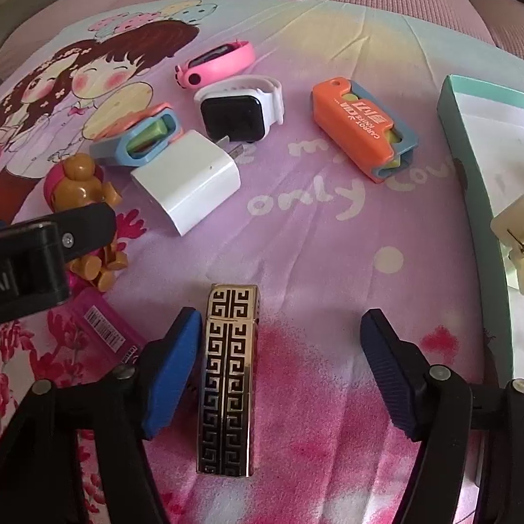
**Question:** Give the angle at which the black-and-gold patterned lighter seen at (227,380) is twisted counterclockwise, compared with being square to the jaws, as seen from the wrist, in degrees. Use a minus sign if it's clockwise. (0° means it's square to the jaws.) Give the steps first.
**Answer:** Ends: upper (233,283); lower (224,476)
Axis, lower to upper (right, down, forward): (0.04, -0.91, 0.41)
Fingers: (0.05, -0.35, 0.94)
Result: -1

